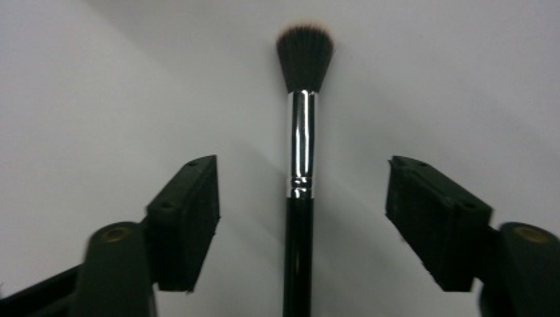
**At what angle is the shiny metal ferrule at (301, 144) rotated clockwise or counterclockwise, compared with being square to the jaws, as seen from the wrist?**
2° CW

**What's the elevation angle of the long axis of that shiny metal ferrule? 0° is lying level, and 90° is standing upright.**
2°

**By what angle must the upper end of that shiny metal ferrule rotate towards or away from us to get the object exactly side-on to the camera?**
turn it 7° towards us

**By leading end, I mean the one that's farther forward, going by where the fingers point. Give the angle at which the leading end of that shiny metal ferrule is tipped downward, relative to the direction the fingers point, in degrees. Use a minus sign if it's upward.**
-68

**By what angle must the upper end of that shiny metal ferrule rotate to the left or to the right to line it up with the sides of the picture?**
turn it 2° left

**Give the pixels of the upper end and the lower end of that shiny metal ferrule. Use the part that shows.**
(303, 90) and (300, 198)

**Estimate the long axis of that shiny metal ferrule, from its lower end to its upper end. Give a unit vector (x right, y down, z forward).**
x=0.04, y=-1.00, z=0.08

